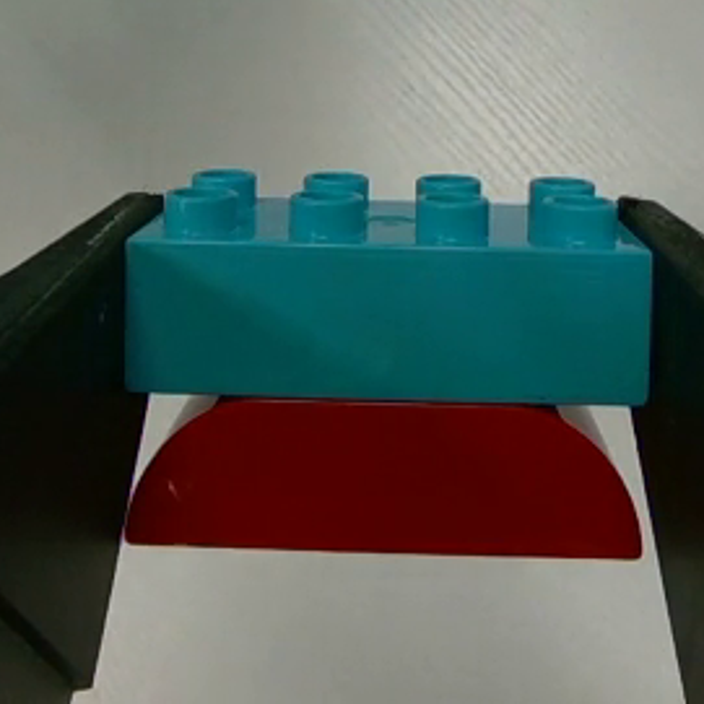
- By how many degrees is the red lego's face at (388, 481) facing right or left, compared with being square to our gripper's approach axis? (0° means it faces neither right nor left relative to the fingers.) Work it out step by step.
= Normal (right, down, forward): x=-0.06, y=0.33, z=-0.94
Fingers: x=0.03, y=-0.90, z=0.44
Result: Left by 1°.
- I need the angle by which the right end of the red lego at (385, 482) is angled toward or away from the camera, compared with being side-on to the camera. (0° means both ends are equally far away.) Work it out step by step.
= Ends: right (638, 491); left (133, 472)
Axis, left to right (right, down, forward): x=1.00, y=0.04, z=-0.05
Result: Toward the camera by 1°.
